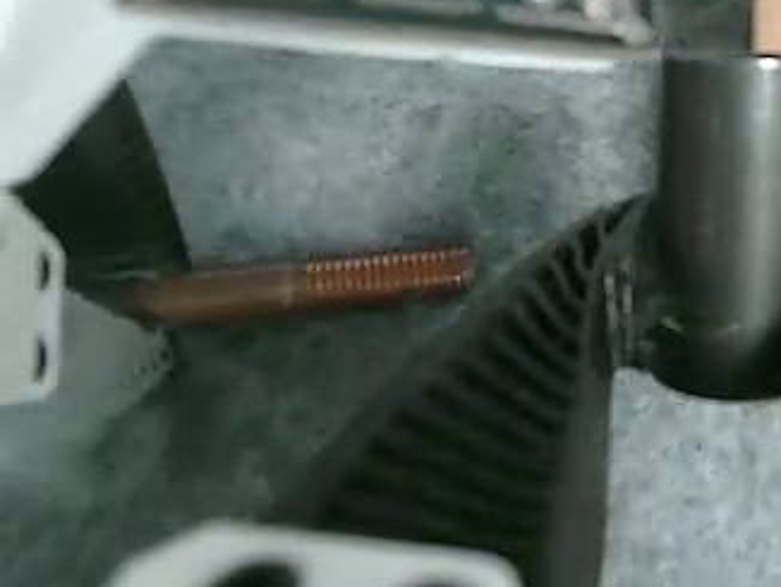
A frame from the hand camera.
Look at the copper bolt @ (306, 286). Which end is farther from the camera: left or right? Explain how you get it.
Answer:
Ends: right (473, 266); left (118, 309)
Axis, left to right (right, down, forward): (0.99, -0.08, -0.08)
Result: Left.
